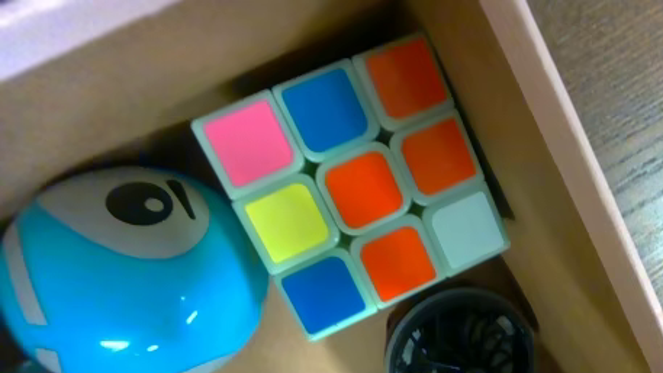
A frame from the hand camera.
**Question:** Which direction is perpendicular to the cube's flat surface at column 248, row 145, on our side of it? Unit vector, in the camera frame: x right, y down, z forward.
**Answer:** [-0.08, -0.05, -1.00]

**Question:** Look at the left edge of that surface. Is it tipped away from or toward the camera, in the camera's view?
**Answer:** Away.

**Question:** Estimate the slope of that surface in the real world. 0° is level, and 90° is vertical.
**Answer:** 3 degrees.

